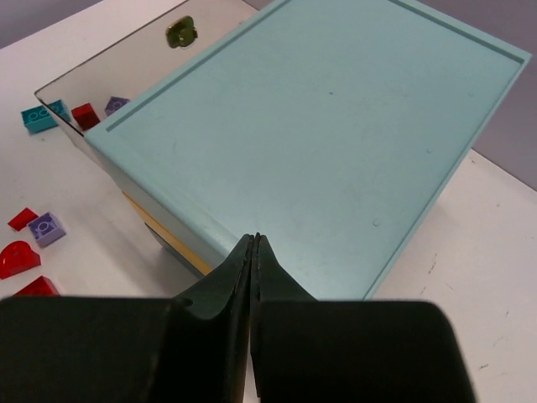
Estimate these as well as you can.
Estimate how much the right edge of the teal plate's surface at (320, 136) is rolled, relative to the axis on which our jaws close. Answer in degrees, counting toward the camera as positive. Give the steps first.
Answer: Normal (right, down, forward): x=0.02, y=-0.47, z=-0.88
Line between the fingertips: x=1.00, y=0.01, z=0.00
Result: -1
